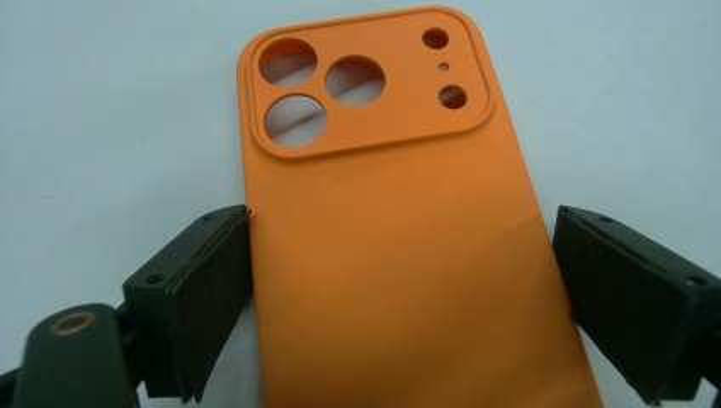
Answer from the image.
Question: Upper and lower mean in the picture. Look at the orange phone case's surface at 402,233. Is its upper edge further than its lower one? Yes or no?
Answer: Yes

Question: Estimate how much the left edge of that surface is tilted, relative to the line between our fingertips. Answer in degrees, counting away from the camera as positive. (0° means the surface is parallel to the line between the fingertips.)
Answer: 1

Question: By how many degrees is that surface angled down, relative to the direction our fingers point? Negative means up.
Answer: -32

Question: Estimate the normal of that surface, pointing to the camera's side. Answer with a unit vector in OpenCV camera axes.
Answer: [-0.02, -0.25, -0.97]

